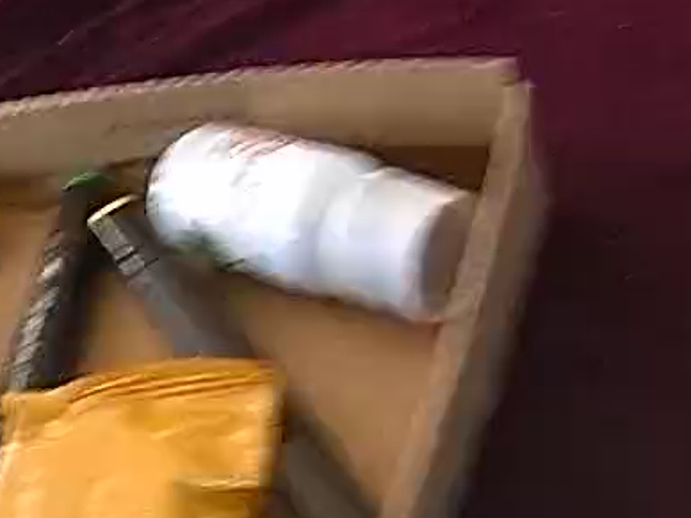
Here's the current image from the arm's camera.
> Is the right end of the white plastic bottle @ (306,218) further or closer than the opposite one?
closer
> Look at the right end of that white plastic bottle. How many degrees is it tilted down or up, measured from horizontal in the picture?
down by 16 degrees
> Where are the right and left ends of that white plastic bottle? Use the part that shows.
(461,267) and (149,175)
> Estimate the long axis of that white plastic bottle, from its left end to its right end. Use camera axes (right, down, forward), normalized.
[0.81, 0.25, -0.53]
